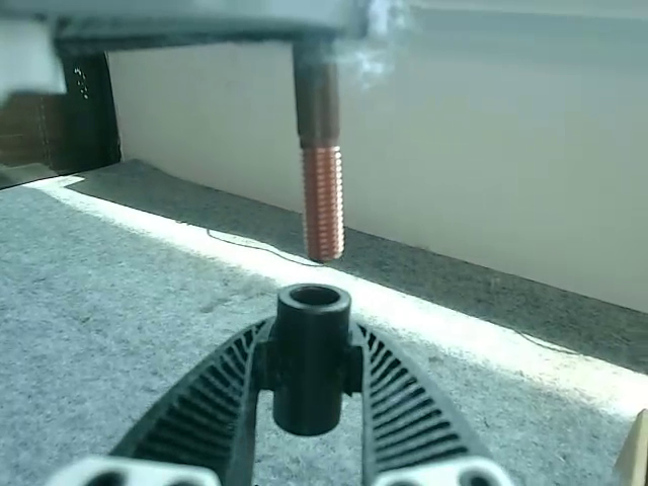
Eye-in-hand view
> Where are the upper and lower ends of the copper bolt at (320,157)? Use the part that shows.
(315,41) and (325,261)
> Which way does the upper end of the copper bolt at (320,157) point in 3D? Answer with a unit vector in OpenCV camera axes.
(-0.04, -0.99, -0.13)
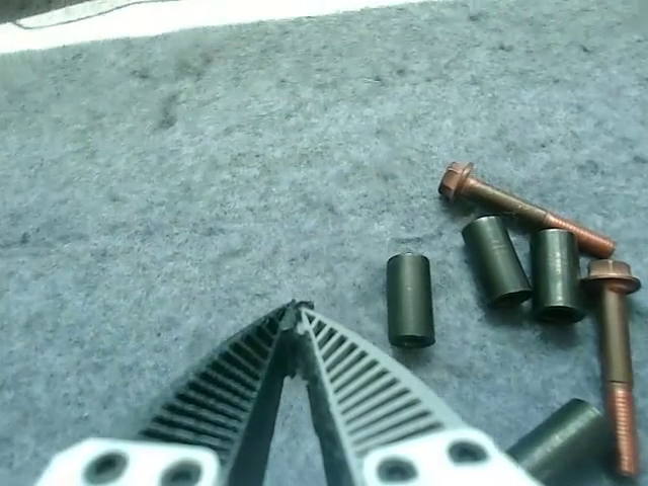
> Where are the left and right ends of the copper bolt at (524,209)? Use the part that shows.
(443,175) and (615,248)
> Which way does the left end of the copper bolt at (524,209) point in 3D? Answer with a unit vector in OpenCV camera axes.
(-0.87, -0.43, 0.22)
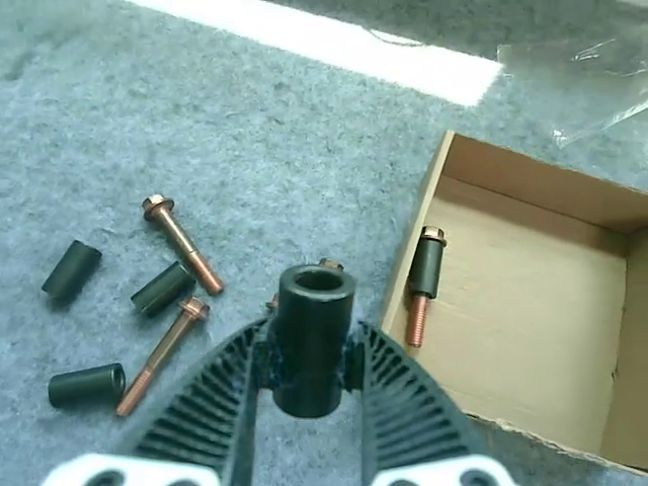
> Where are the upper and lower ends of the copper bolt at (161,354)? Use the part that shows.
(199,300) and (119,415)
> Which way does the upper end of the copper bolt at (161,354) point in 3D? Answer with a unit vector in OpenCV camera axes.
(0.52, -0.82, 0.24)
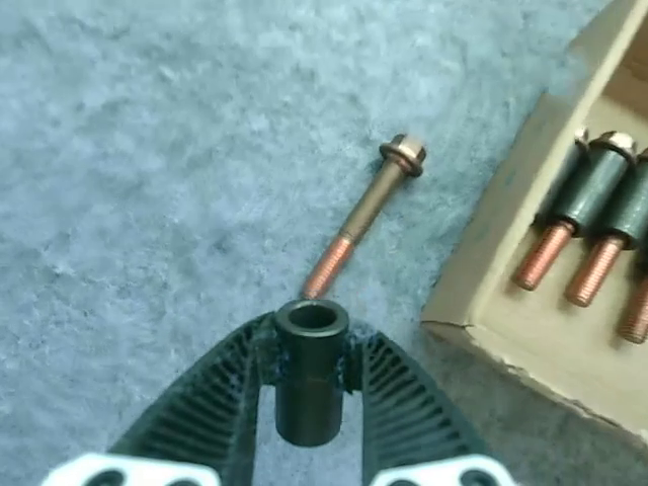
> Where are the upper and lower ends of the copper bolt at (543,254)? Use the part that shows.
(566,221) and (520,287)
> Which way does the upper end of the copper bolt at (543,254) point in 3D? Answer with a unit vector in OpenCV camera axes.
(0.60, -0.80, 0.08)
